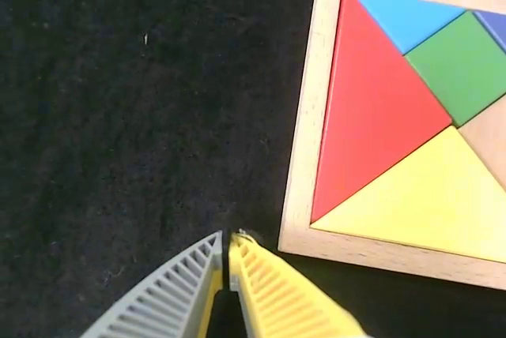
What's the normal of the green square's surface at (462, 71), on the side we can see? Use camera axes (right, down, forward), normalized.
x=-0.01, y=-0.16, z=-0.99
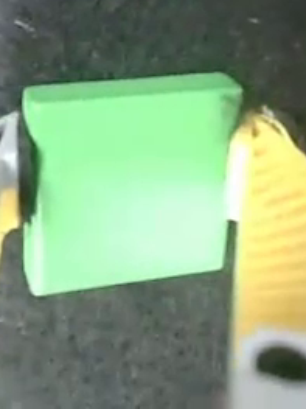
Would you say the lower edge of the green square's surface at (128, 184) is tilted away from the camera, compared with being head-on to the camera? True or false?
True.
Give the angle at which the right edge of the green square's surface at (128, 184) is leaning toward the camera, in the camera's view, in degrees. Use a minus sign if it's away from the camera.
-18
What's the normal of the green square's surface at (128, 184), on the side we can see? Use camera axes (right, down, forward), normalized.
x=0.29, y=0.54, z=-0.79
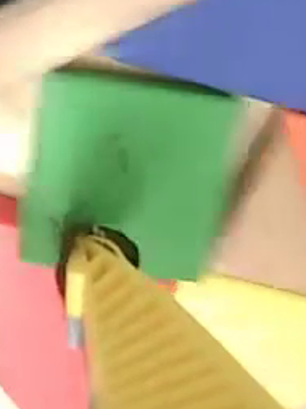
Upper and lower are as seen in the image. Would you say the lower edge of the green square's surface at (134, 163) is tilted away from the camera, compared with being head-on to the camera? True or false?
True.
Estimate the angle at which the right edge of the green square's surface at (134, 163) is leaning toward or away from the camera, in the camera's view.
Away by 8 deg.
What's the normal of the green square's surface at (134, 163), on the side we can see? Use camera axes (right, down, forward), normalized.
x=0.13, y=0.59, z=-0.80
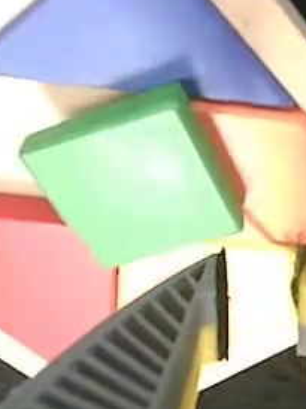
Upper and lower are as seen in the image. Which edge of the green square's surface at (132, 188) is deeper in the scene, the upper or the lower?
Lower.
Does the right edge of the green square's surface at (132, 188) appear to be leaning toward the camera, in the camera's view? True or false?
True.
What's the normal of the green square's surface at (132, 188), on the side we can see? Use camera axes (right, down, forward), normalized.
x=-0.14, y=0.65, z=-0.75
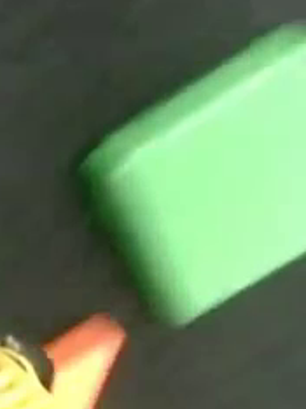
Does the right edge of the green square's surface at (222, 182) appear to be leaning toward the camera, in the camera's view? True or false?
False.
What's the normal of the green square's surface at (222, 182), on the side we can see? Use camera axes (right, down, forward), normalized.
x=0.51, y=0.29, z=-0.81
